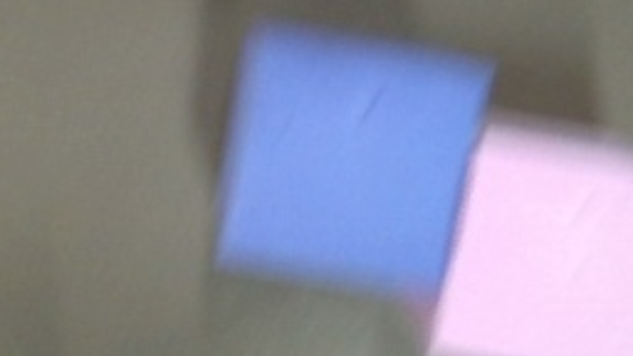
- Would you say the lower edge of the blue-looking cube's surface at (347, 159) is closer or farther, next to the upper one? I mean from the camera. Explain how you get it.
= Normal (right, down, forward): (0.13, 0.22, -0.97)
Result: farther
